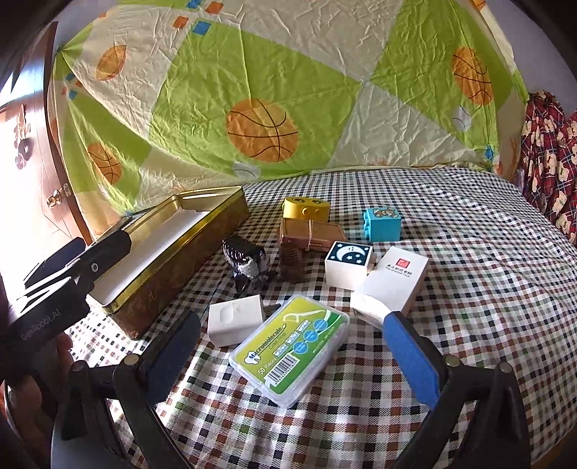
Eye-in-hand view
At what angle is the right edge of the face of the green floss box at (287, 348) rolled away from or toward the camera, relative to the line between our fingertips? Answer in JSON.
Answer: {"direction": "toward", "degrees": 8}
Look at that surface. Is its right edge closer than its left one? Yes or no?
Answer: yes
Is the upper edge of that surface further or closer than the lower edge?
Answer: further
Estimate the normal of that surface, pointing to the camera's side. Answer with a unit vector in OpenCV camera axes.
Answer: [-0.13, -0.83, -0.53]
